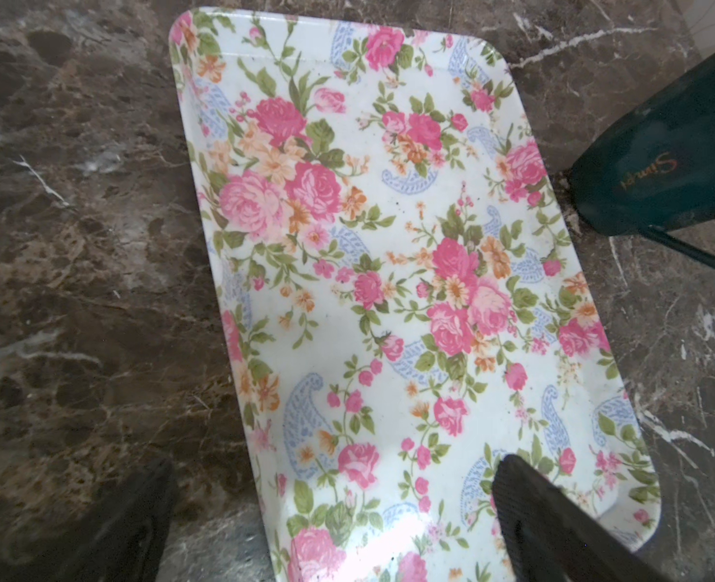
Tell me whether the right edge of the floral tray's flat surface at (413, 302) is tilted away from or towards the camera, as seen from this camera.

Away from the camera.

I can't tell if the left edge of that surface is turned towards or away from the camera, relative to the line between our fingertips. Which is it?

Towards the camera.

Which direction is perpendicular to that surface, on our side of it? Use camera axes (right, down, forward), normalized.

(0.39, -0.23, -0.89)

